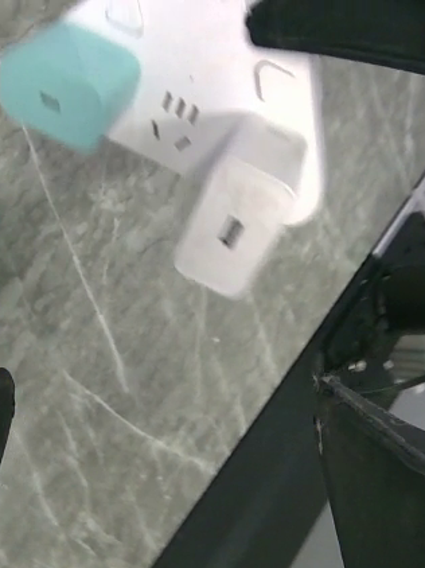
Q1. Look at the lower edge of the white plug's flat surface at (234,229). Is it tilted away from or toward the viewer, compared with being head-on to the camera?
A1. Away

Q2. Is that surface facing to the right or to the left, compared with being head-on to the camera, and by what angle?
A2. Left by 10 degrees

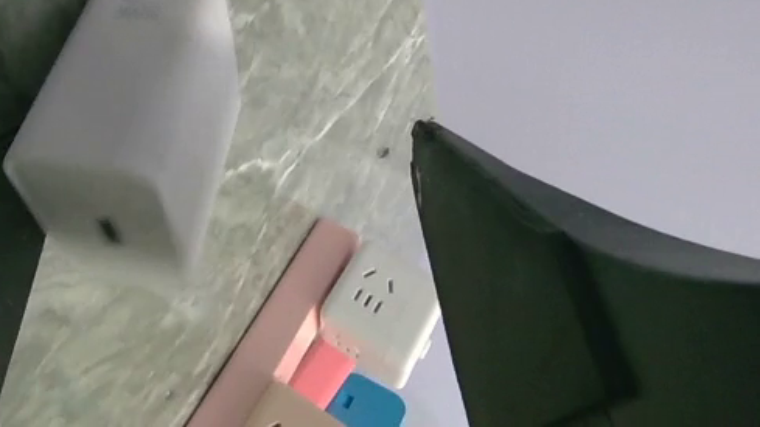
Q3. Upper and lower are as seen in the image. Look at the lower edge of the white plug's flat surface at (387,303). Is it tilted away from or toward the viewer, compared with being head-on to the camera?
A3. Toward

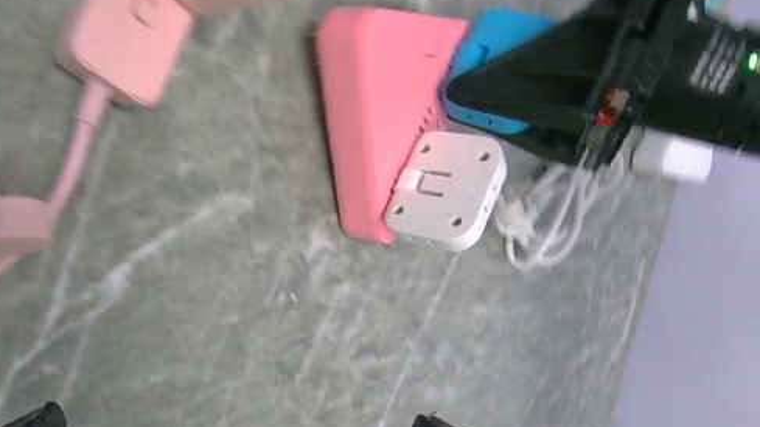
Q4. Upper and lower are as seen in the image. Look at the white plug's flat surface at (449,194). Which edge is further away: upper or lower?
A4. Upper

